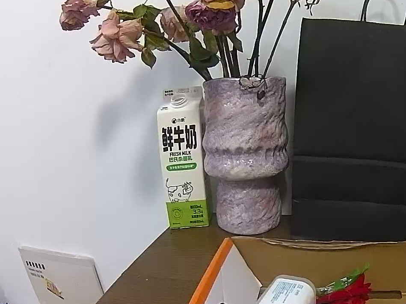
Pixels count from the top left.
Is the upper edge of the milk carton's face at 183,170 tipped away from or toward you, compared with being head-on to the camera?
toward

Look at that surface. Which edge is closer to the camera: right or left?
the right edge

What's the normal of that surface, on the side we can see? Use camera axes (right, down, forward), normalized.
x=-0.17, y=0.18, z=-0.97

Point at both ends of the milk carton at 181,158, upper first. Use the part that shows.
178,88 and 190,228

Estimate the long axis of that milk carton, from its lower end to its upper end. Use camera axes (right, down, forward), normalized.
x=-0.09, y=-0.98, z=-0.15

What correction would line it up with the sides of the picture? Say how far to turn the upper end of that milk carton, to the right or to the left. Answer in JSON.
{"turn": "right", "degrees": 5}

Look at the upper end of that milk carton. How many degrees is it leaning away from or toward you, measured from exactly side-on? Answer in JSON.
{"direction": "toward", "degrees": 10}

